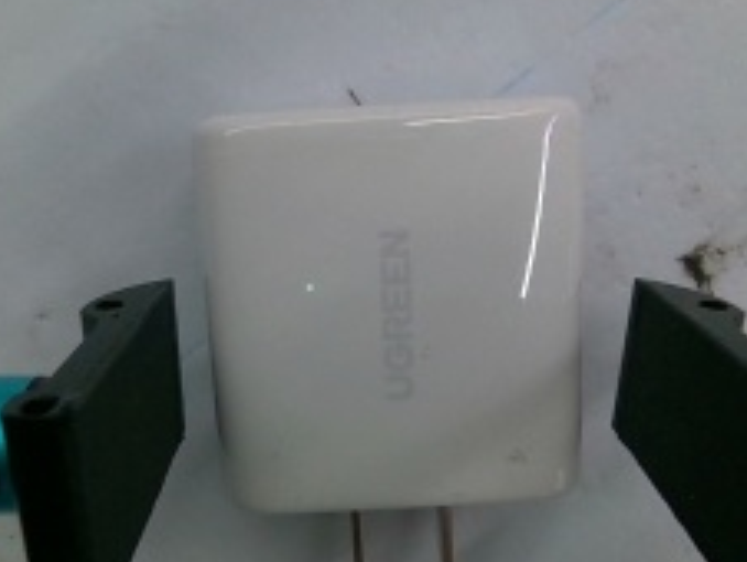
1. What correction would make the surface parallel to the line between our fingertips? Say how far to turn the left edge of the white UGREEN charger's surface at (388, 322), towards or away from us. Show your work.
Normal (right, down, forward): (0.04, 0.12, -0.99)
Line between the fingertips: (1.00, 0.00, 0.05)
Result: 0°.
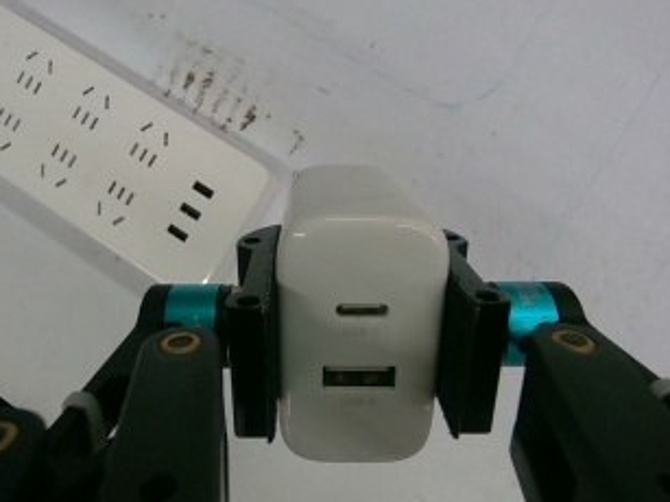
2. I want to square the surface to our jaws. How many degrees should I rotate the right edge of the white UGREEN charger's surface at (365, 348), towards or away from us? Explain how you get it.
Normal (right, down, forward): (0.09, 0.32, -0.95)
Line between the fingertips: (1.00, 0.00, 0.08)
Result: 0°.
